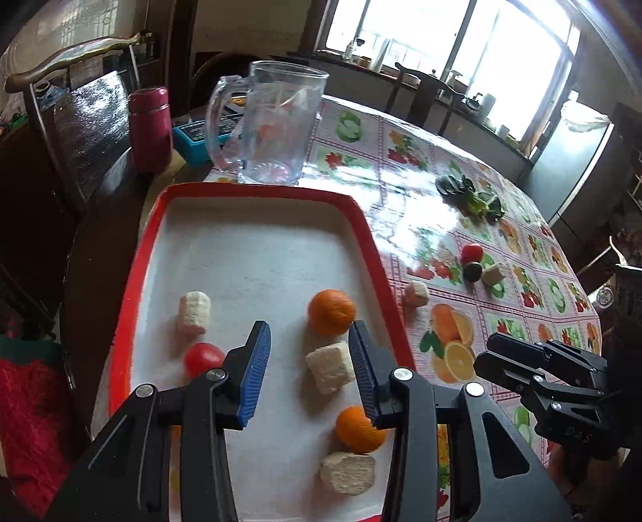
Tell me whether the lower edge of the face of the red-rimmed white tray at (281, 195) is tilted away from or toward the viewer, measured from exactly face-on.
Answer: toward
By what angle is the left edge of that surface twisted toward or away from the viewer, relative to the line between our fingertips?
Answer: 13° toward
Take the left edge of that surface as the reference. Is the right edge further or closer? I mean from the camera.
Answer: further
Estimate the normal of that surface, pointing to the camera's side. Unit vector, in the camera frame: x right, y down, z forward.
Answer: [0.28, -0.61, -0.74]
